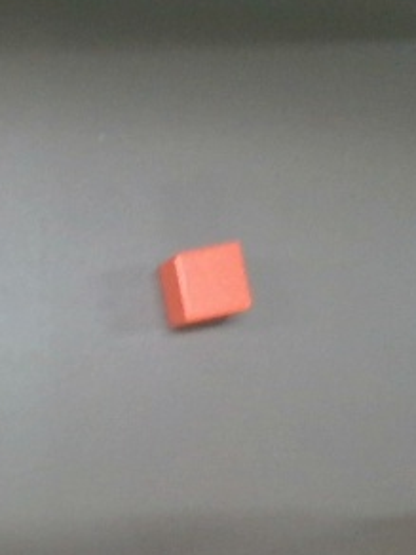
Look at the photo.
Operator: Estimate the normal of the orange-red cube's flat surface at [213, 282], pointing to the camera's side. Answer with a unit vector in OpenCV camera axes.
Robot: x=0.27, y=-0.15, z=-0.95
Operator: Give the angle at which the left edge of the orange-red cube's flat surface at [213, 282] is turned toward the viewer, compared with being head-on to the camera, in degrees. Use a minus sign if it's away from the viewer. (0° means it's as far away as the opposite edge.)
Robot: 17
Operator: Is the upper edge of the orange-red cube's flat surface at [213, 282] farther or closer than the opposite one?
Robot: farther
